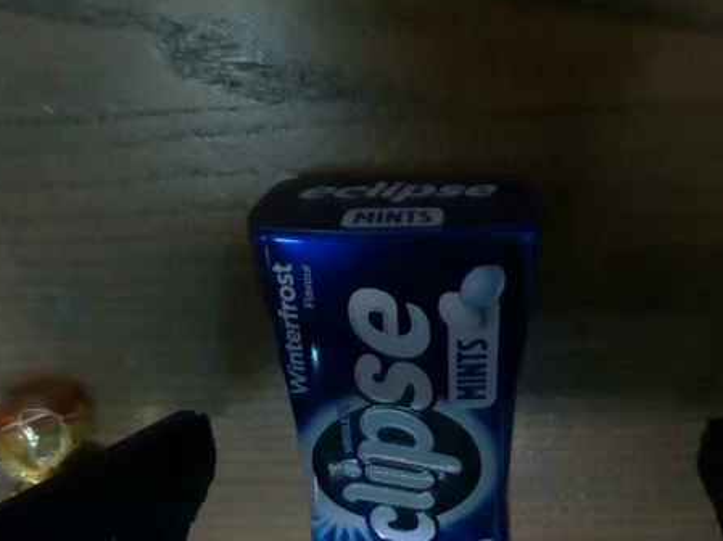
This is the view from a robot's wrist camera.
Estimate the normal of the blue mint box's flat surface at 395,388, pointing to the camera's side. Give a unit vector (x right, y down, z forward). (-0.16, 0.44, -0.88)
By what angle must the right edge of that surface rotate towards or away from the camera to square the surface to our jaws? turn it 2 degrees towards the camera
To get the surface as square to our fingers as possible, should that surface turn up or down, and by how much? turn it 4 degrees down
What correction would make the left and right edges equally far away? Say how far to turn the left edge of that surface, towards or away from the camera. turn it 7 degrees towards the camera
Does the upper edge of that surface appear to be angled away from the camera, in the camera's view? no
